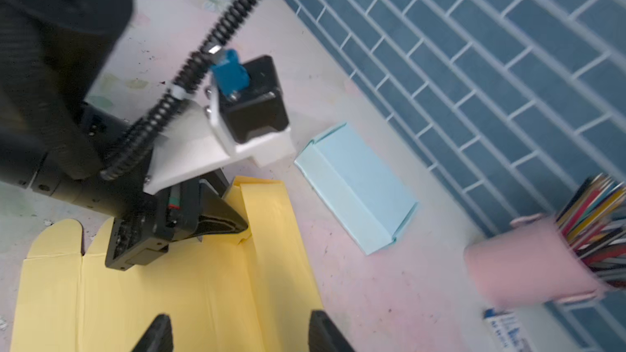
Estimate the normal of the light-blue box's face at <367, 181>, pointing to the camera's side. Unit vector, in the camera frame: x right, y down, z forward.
(0.56, -0.52, -0.65)
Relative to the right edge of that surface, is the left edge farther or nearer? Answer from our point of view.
Nearer.
